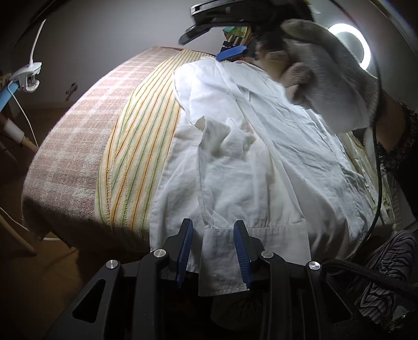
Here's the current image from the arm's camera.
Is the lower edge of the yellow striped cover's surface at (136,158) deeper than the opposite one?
no
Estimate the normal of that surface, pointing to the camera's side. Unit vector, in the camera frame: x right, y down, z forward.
x=0.25, y=-0.56, z=-0.79
